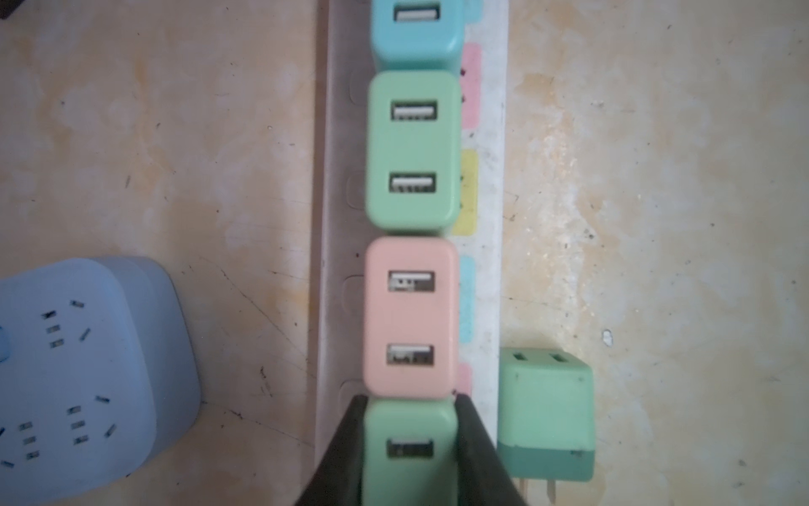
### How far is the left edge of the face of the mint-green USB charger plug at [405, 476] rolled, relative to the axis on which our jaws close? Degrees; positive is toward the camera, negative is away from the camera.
-1

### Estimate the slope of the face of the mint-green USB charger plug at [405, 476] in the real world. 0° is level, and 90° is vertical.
3°

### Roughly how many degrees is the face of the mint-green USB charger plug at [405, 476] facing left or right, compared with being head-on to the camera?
2° left

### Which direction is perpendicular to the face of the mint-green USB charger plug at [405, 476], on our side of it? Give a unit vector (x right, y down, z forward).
[-0.03, -0.01, -1.00]

